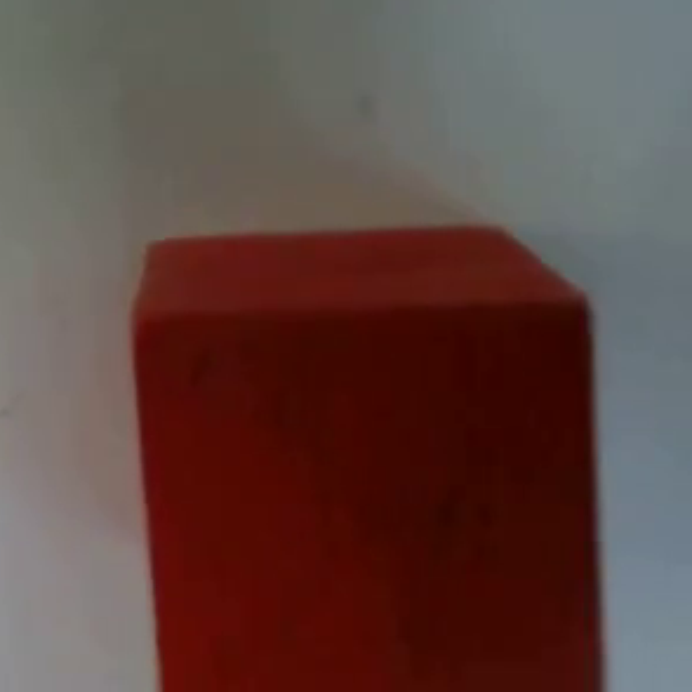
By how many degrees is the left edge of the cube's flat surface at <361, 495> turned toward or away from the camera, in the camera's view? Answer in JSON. {"direction": "toward", "degrees": 6}
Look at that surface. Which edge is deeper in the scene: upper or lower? the lower edge
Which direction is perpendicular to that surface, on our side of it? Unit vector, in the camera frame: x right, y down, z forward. (0.09, 0.20, -0.98)
